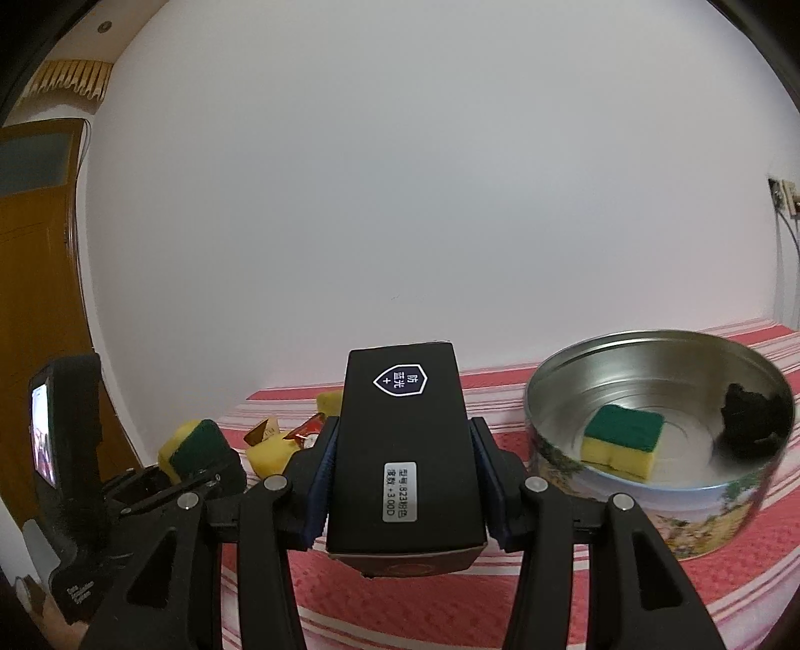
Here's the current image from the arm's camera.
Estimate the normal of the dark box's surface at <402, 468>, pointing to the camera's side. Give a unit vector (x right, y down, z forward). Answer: (-0.10, -0.80, -0.59)
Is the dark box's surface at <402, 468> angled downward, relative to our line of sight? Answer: No.
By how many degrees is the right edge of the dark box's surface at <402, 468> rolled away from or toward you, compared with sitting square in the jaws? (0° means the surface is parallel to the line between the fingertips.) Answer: Toward me by 6°.
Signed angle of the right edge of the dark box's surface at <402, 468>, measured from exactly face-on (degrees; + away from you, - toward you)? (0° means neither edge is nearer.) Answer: -6
